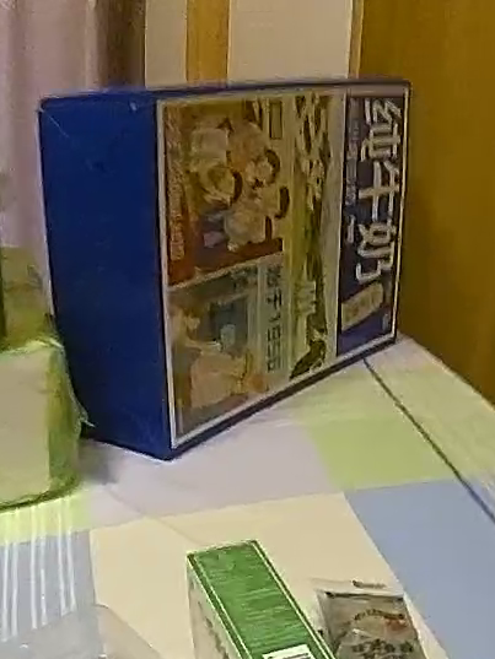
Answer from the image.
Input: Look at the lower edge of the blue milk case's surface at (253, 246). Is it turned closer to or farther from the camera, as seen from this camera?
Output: farther from the camera
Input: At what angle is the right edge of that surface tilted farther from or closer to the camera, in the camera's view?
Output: 53° farther from the camera
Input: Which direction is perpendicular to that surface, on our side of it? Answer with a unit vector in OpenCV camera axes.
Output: (0.79, 0.17, -0.58)
